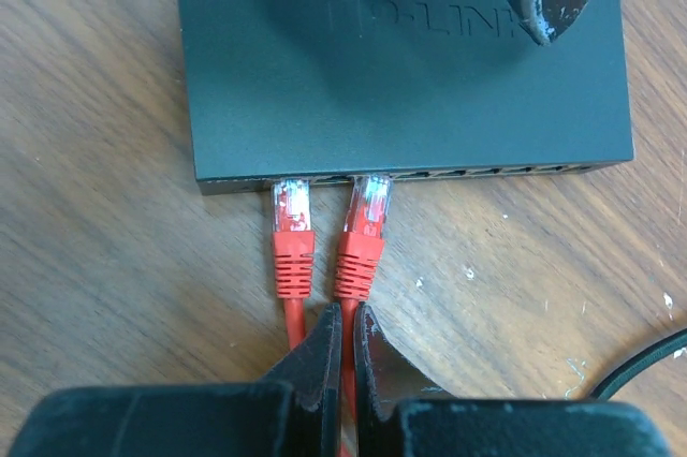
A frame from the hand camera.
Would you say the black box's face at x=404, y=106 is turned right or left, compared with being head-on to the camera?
right
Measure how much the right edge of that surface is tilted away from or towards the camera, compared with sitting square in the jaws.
away from the camera by 13°
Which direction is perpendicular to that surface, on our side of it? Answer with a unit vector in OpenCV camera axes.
(0.20, -0.07, -0.98)
